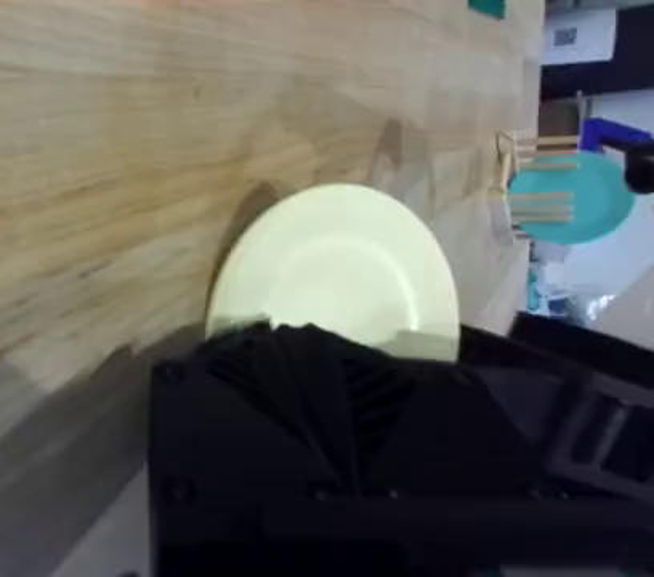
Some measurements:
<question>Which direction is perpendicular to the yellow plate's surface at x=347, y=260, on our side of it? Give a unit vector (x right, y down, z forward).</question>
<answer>[0.59, 0.18, -0.78]</answer>
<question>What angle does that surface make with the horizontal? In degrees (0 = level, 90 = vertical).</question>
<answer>32°</answer>
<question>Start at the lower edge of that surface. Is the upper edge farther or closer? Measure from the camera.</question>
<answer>closer</answer>
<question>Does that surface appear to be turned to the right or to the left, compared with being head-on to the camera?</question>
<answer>right</answer>
